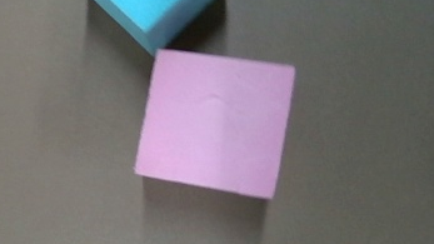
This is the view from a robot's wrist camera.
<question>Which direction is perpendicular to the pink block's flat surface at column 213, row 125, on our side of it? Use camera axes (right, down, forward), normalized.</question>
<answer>x=0.07, y=-0.07, z=-1.00</answer>
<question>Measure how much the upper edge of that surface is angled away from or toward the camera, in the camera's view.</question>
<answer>away from the camera by 3°</answer>
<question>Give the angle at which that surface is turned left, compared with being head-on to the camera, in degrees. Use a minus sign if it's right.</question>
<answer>-3</answer>
